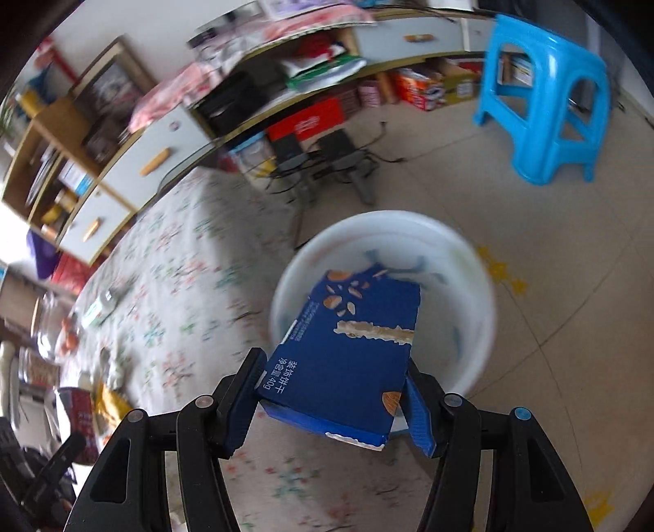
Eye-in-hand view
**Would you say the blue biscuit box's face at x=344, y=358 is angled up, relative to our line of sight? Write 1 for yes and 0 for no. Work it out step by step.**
Normal (right, down, forward): x=-0.03, y=-0.80, z=-0.59
Result: 1

